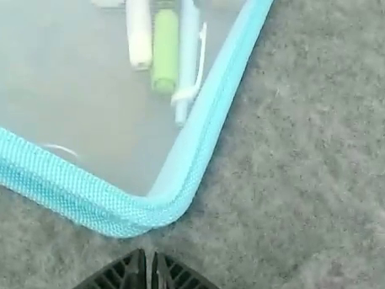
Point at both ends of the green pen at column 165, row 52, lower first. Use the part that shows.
column 164, row 93 and column 166, row 8
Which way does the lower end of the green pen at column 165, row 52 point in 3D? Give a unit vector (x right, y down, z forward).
[0.00, 0.91, -0.42]
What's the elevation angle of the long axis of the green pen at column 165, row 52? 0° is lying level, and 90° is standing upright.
1°
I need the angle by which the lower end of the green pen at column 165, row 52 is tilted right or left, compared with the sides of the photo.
1° left
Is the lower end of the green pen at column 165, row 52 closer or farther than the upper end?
closer
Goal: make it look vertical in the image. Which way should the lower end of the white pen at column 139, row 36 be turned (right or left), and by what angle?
turn it 1° left
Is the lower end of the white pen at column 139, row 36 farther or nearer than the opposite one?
nearer
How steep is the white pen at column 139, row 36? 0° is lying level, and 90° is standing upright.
0°
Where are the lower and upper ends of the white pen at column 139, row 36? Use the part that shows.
column 140, row 70 and column 139, row 0
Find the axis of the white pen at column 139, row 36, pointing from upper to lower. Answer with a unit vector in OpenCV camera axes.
[0.05, 0.90, -0.43]
